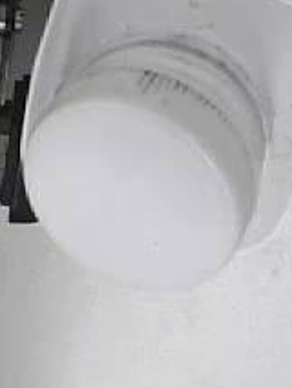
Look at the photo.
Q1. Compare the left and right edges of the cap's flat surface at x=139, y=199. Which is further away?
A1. left

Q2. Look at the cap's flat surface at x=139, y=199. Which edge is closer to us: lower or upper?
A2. upper

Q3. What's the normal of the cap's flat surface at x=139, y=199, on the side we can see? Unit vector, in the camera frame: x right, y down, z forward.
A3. [-0.24, 0.52, -0.82]

